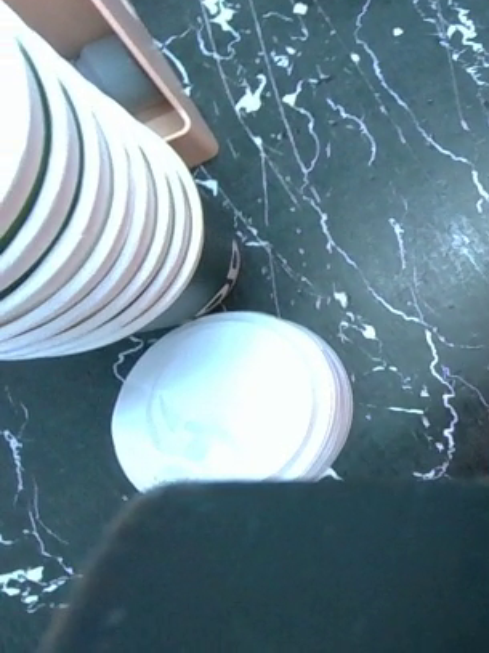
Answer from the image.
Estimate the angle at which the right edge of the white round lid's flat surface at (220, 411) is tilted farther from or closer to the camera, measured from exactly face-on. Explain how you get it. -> Normal (right, down, forward): [-0.28, -0.14, -0.95]
Result: Closer by 18°
